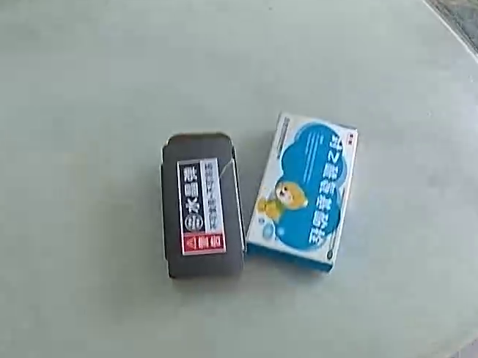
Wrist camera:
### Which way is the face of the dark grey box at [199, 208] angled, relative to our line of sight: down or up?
Up.

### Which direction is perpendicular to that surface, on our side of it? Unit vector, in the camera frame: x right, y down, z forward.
(0.04, -0.46, -0.89)

